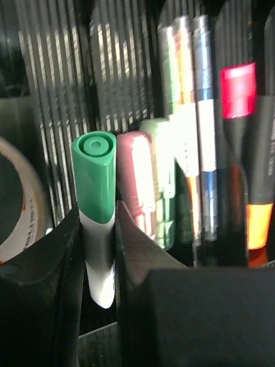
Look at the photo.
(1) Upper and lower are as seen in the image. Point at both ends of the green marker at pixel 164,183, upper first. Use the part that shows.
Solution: 162,118 and 166,249
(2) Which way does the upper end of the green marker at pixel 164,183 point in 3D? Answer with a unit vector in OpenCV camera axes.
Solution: [-0.06, -0.94, -0.34]
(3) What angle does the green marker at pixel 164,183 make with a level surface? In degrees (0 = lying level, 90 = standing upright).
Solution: 7 degrees
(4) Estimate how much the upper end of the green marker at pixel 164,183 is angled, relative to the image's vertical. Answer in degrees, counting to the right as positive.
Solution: -2
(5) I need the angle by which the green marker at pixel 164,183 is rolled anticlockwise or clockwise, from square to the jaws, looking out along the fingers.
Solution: anticlockwise by 6 degrees
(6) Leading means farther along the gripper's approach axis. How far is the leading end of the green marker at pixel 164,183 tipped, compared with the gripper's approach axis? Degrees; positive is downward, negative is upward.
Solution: -59
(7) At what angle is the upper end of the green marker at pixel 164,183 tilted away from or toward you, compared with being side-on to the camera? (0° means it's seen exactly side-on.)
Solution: toward by 21 degrees
